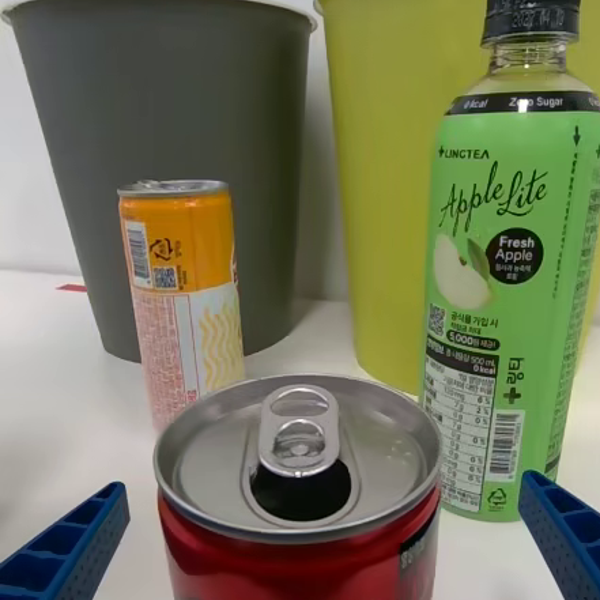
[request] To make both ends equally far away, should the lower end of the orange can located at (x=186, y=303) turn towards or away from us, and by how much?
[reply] turn it towards us by 19°
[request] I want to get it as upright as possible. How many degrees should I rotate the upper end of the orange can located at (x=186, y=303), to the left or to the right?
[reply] turn it to the left by 1°
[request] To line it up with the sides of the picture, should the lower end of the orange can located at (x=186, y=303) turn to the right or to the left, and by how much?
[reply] turn it to the left by 5°
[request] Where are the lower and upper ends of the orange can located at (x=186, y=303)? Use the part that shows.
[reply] (x=197, y=423) and (x=175, y=180)
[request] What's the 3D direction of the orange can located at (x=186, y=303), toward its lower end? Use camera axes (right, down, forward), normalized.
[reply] (0.01, 0.95, 0.31)
